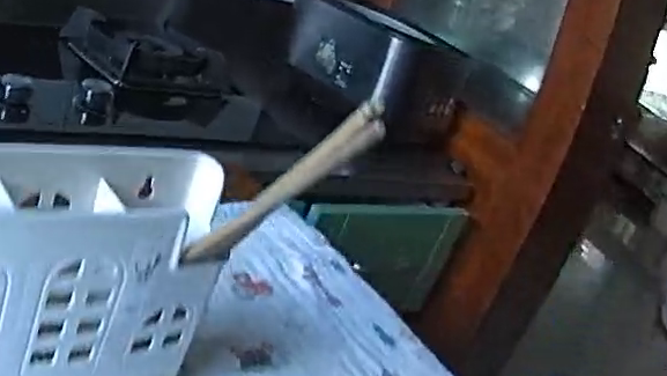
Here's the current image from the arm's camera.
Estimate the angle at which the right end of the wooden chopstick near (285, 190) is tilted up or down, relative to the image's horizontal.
Up by 38°.

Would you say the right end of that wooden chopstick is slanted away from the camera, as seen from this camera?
No.

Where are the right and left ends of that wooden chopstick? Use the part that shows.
(383, 112) and (184, 267)

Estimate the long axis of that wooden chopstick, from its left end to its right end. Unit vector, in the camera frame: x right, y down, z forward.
(0.73, -0.52, -0.45)

